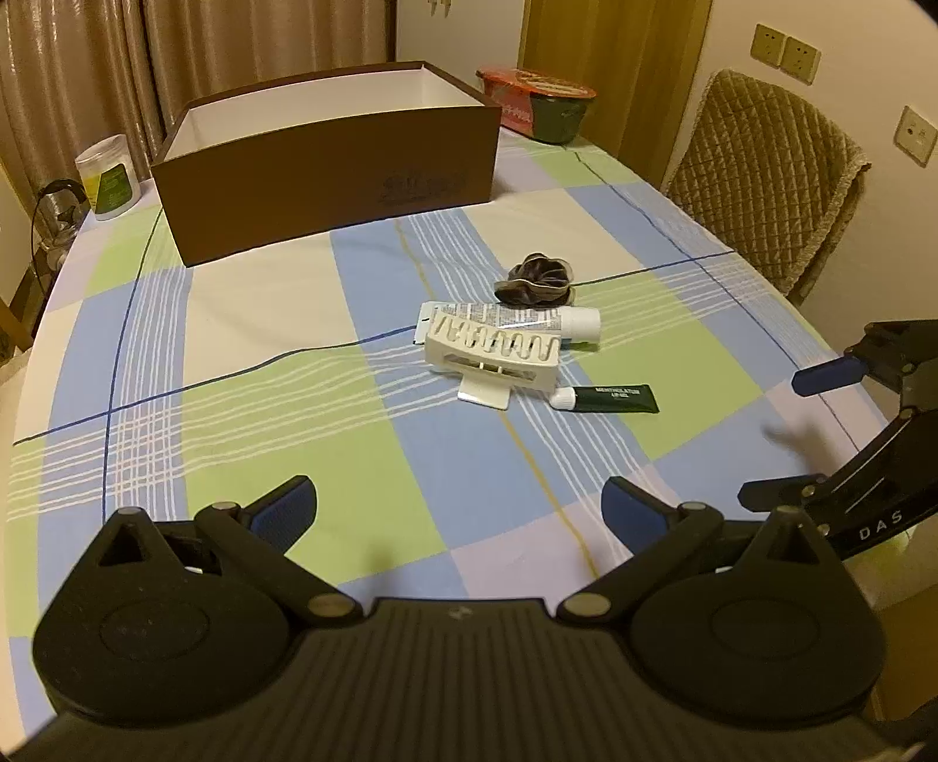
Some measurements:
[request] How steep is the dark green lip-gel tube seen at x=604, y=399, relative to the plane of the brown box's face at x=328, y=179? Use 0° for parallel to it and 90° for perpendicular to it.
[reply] 16 degrees.
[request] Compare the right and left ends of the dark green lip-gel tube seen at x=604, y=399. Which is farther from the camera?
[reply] Right.
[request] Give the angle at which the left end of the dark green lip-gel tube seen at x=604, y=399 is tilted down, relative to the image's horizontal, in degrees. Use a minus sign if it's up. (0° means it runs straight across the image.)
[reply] 1
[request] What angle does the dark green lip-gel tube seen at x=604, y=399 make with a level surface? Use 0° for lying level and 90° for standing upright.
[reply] 5 degrees.
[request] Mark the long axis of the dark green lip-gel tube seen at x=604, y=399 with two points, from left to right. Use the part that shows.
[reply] x=549, y=400 and x=658, y=398
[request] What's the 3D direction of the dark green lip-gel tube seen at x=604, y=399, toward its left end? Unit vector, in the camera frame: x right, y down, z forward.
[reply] (-0.98, 0.00, -0.20)
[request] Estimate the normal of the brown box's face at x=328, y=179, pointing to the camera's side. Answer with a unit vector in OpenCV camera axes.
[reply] (0.39, 0.75, -0.53)
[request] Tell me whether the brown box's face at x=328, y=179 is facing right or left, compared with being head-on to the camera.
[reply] Right.
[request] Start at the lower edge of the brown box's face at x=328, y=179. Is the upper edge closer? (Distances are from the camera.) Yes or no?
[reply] Yes.
